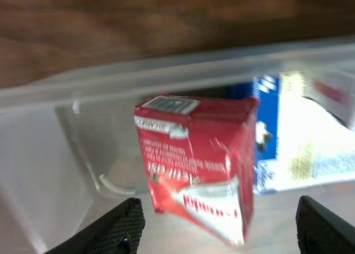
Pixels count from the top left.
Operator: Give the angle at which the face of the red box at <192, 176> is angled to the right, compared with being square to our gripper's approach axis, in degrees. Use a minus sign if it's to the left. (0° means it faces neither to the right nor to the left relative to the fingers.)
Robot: -25
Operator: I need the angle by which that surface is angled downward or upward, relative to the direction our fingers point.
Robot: 1° downward
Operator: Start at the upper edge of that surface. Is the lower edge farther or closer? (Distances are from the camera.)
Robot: Farther
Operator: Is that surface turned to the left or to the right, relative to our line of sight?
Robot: To the left
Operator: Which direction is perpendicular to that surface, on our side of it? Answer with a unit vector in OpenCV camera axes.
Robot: (-0.54, 0.40, -0.74)
